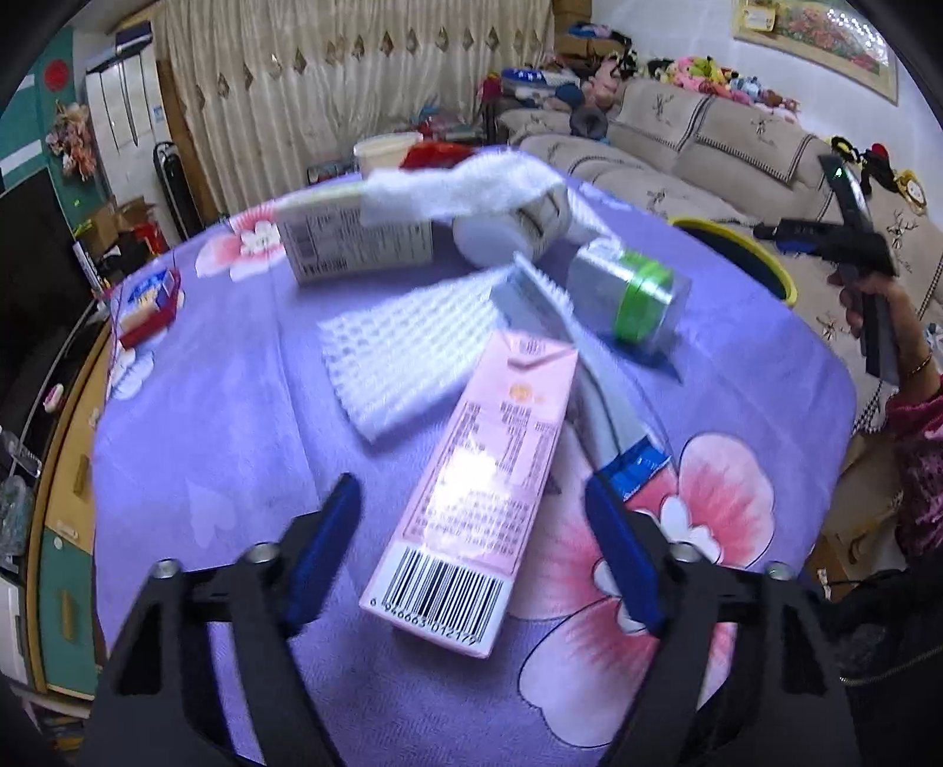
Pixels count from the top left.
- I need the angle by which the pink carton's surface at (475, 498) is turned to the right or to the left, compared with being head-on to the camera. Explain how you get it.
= Normal (right, down, forward): x=0.01, y=-0.65, z=-0.76
Result: 1° right
